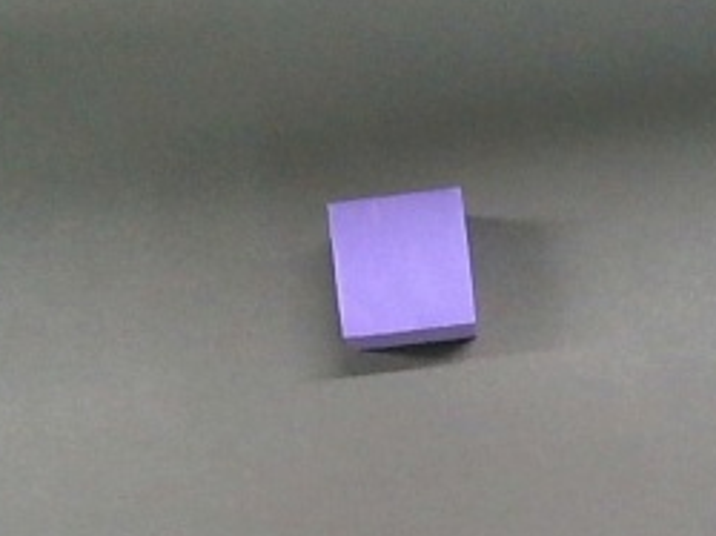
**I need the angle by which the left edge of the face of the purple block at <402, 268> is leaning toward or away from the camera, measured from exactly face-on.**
away by 9°

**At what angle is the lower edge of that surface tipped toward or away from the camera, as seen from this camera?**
toward by 3°

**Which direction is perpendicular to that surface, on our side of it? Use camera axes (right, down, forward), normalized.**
x=-0.19, y=-0.06, z=-0.98

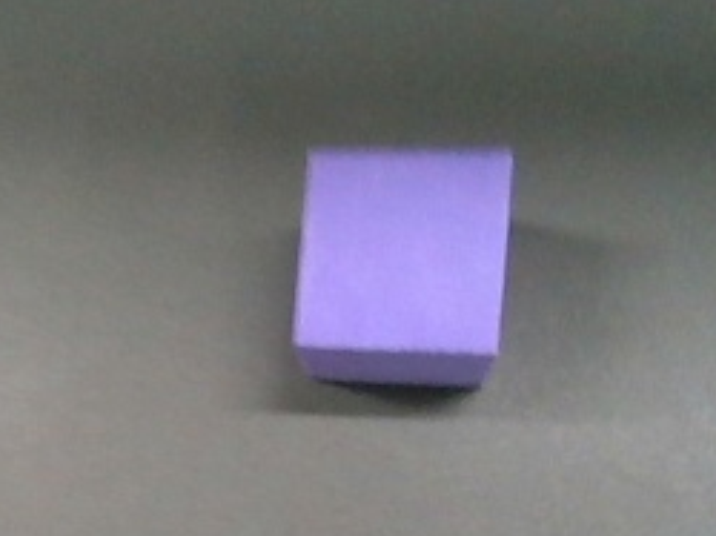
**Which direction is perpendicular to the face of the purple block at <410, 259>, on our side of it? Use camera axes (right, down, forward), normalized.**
x=-0.13, y=-0.19, z=-0.97

